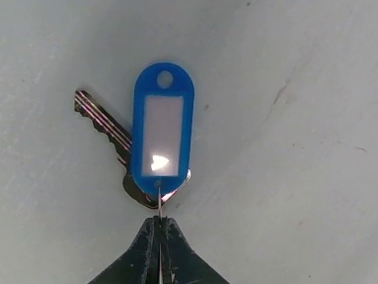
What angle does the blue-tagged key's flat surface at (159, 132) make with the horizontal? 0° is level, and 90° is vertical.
5°
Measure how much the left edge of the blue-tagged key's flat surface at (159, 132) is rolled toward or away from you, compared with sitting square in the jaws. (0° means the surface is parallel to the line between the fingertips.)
9° toward
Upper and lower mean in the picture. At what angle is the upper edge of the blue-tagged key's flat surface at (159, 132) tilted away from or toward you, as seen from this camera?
8° toward
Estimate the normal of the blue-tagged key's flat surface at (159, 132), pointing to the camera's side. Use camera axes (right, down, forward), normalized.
x=0.21, y=0.16, z=-0.97
